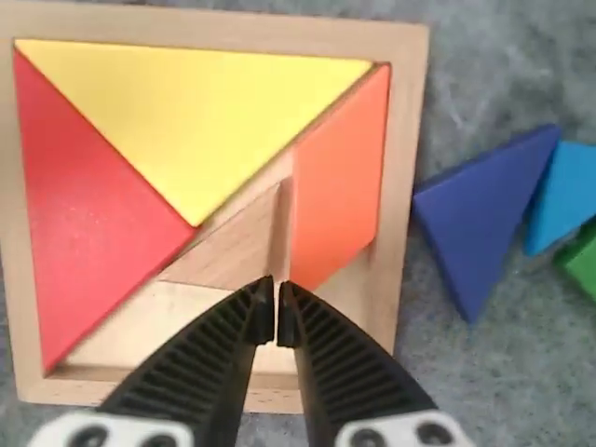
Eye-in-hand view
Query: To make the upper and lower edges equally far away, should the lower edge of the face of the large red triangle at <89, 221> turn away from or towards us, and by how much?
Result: turn it towards us by 15 degrees
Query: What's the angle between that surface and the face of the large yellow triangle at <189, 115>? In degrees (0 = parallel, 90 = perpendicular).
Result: 1 degree
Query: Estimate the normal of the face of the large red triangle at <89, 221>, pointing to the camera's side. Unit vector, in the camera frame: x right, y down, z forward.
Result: [-0.01, 0.24, -0.97]
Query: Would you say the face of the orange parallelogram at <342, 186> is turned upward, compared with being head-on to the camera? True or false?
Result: false
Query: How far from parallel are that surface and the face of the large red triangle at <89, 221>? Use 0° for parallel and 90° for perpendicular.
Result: 2 degrees
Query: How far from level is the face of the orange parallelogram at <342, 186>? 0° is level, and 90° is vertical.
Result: 1 degree
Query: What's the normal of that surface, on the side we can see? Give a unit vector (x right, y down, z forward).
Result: [0.02, 0.26, -0.96]
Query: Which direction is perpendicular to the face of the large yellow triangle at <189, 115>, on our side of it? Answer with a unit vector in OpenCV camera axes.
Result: [0.02, 0.23, -0.97]
